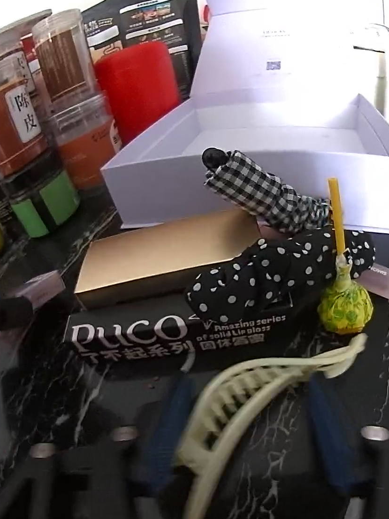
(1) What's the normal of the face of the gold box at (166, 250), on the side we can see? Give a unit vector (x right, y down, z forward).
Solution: (-0.23, -0.72, -0.66)
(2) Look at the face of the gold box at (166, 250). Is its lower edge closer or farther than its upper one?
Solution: closer
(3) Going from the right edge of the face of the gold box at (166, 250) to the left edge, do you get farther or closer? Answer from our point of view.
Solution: farther
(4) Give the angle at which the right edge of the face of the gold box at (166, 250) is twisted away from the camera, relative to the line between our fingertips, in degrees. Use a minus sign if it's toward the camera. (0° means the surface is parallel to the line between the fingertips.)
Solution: -5
